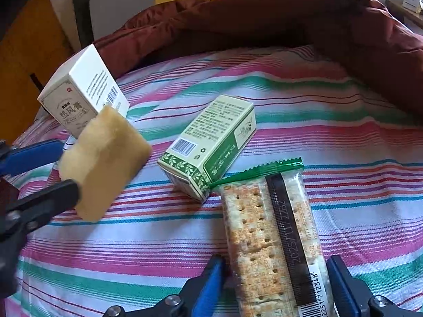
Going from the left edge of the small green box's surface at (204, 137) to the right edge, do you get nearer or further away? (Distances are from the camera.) nearer
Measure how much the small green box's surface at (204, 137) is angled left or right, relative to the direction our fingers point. left by 1 degree
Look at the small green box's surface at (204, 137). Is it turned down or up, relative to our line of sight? up
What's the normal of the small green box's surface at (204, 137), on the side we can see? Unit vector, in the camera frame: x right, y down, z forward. (-0.26, -0.58, -0.77)
